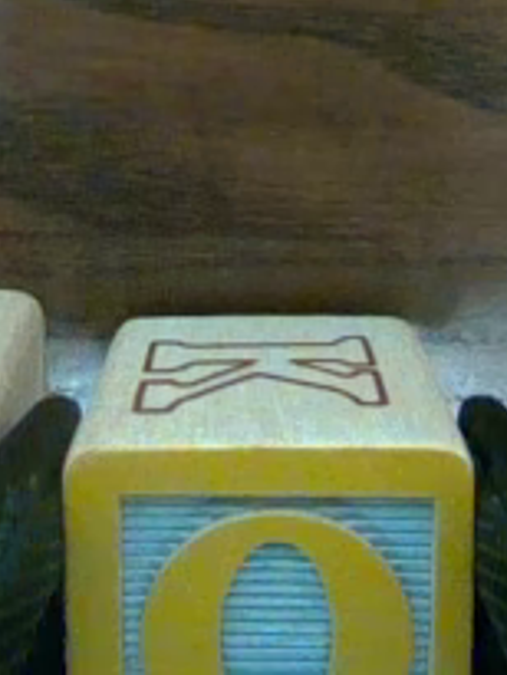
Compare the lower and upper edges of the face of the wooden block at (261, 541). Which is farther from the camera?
The lower edge
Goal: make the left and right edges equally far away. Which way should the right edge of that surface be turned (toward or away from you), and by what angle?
Turn it toward me by 1 deg
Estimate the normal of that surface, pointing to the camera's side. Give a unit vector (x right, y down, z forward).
[0.01, 0.33, -0.95]
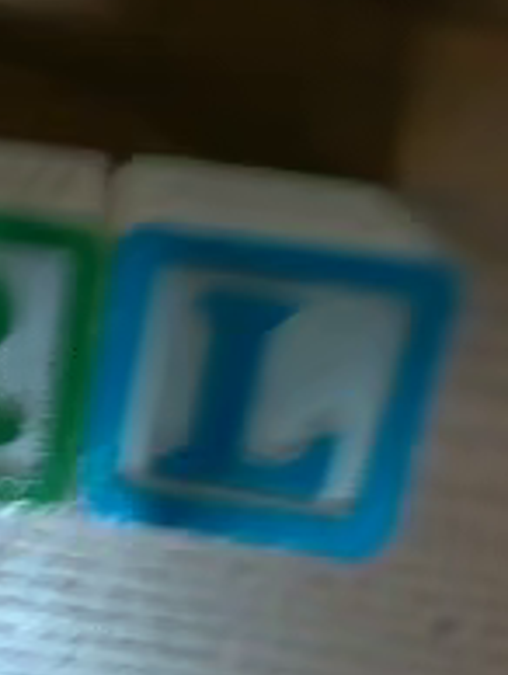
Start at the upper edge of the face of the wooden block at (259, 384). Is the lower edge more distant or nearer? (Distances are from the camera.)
More distant
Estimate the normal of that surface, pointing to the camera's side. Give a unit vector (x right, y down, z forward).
[0.12, 0.32, -0.94]
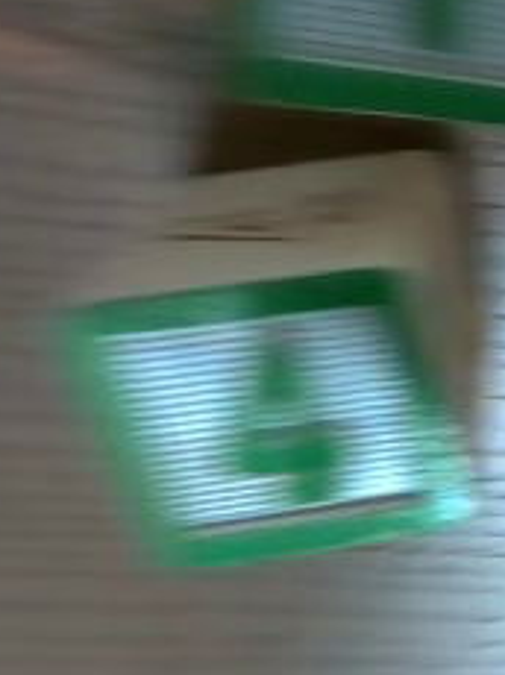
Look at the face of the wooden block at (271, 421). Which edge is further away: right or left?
The left edge
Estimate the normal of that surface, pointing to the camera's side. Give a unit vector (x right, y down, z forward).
[-0.25, 0.48, -0.84]
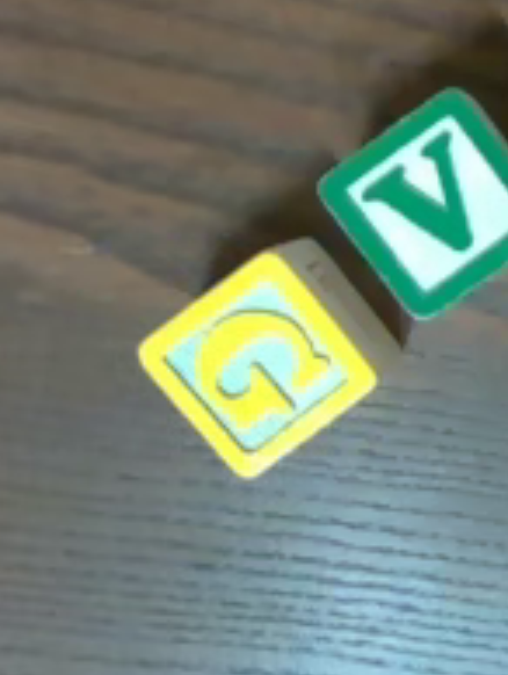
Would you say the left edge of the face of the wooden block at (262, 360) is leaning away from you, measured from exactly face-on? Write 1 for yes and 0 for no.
1
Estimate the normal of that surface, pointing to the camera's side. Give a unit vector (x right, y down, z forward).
[-0.25, 0.15, -0.96]
